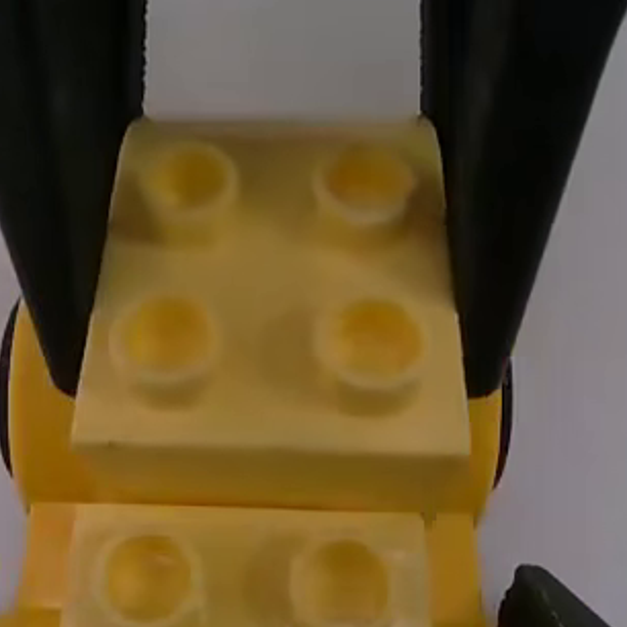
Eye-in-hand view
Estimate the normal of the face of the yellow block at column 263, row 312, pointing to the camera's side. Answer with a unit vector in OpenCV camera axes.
[0.04, -0.41, -0.91]
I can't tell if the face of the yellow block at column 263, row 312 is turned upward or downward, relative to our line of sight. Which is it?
upward
